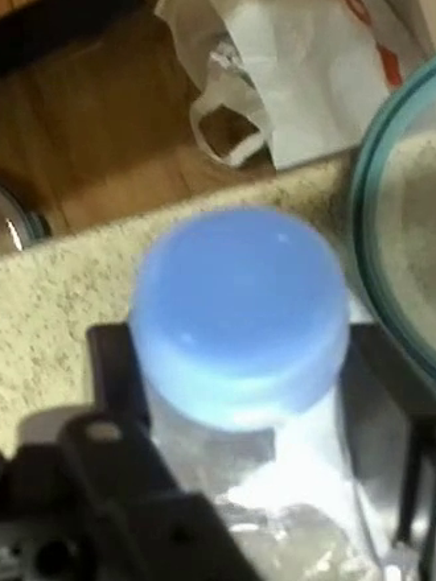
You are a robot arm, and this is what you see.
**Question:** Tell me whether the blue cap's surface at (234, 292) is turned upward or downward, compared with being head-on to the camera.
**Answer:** up

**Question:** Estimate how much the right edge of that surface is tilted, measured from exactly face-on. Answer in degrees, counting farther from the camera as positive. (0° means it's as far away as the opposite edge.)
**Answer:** 3

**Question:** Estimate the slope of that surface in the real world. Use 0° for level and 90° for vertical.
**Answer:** 26°

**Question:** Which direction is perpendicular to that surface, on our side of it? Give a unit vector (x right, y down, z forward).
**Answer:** (0.03, -0.53, -0.84)

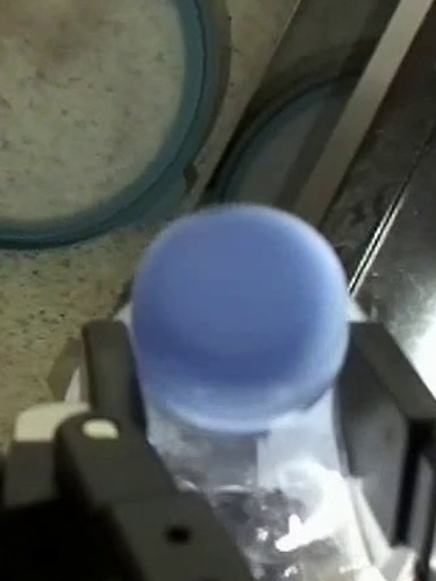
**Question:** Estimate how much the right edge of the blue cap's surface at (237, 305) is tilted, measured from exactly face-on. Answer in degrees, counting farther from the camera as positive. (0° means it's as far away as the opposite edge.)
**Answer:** 4

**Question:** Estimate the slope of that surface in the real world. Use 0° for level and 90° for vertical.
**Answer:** 28°

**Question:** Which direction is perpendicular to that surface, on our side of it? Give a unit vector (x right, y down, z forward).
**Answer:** (0.05, -0.40, -0.91)

